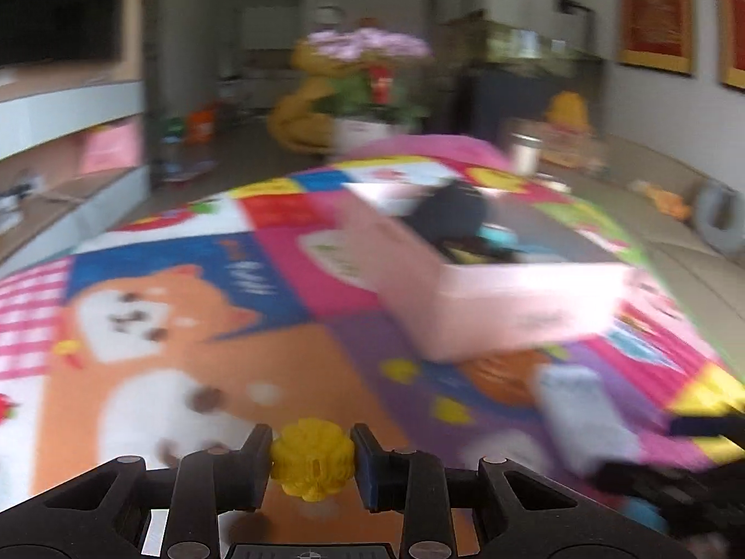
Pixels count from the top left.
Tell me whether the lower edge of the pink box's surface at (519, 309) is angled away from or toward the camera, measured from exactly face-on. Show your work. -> Normal (right, down, forward): x=0.34, y=0.42, z=-0.84
Result: away
